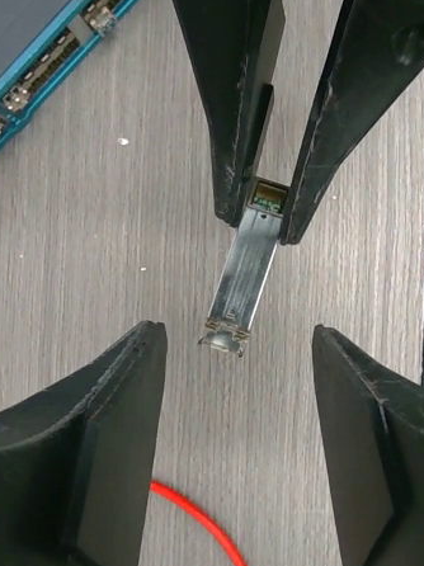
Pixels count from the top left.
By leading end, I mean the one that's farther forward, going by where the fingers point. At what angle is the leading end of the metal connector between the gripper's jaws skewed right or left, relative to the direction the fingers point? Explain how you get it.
Ends: upper 274,183; lower 220,350
Axis, lower to upper (right, down, forward): x=0.31, y=-0.95, z=0.09
Fingers: x=0.04, y=-0.78, z=0.62
Result: Right by 21 degrees
